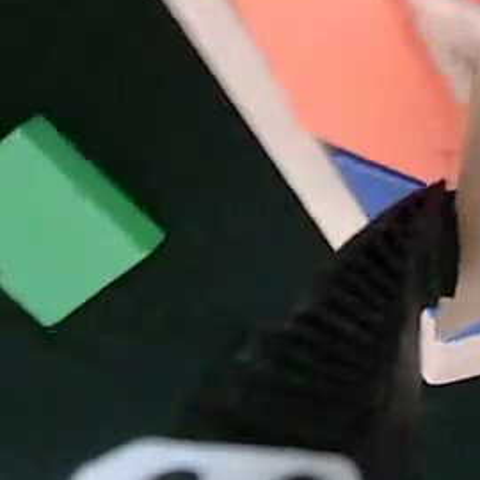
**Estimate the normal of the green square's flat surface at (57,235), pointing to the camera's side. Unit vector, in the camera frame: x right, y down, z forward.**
[-0.40, 0.56, -0.73]

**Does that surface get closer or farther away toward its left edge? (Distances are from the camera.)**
farther away

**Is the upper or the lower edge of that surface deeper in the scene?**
lower

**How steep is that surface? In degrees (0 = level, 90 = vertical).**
2°

